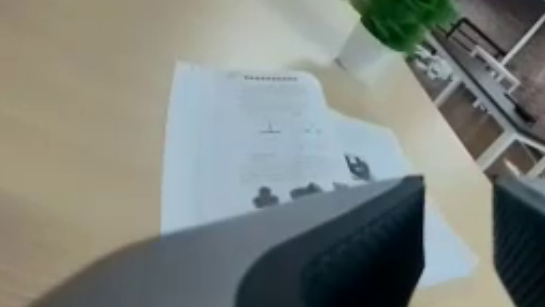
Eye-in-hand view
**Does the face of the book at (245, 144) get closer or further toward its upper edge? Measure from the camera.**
further

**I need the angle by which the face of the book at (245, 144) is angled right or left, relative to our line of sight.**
right by 4°

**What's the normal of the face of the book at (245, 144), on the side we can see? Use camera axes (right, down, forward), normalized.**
x=0.10, y=-0.65, z=-0.75

